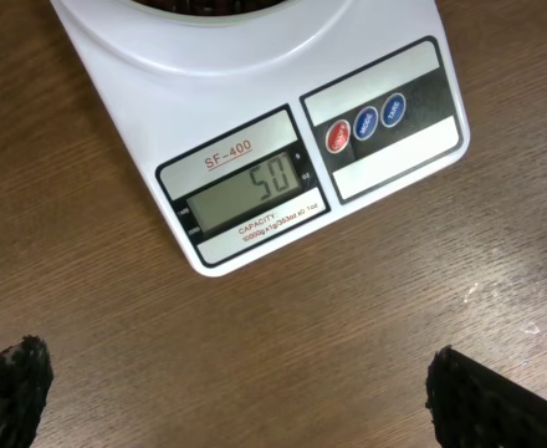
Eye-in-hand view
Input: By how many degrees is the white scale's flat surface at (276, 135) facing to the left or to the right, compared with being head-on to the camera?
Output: 12° to the right
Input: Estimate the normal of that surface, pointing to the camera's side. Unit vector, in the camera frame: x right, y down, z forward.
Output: (0.19, 0.27, -0.94)
